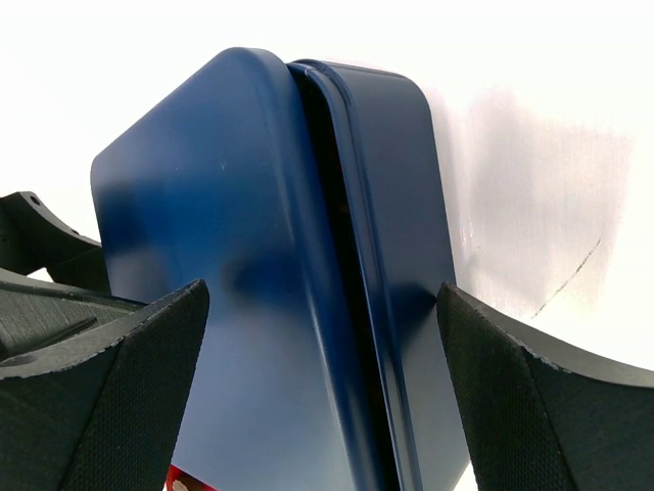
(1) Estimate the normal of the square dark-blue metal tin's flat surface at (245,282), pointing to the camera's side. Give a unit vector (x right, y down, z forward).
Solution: x=-0.66, y=0.21, z=-0.72
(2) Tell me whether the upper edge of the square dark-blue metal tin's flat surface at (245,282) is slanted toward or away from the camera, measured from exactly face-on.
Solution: toward
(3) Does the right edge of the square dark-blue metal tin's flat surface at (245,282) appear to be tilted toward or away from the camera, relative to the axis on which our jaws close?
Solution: toward
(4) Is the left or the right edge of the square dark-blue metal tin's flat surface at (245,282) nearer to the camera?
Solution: right
